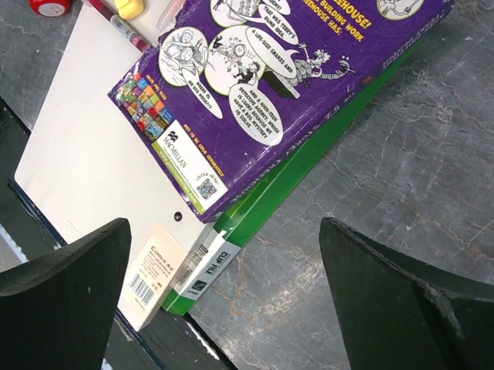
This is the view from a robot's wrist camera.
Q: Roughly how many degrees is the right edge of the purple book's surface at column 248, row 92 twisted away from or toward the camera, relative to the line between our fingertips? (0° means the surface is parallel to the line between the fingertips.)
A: 26 deg toward the camera
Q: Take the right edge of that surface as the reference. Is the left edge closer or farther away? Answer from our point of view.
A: farther away
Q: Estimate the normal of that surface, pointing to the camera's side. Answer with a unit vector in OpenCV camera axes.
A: (-0.39, 0.01, -0.92)
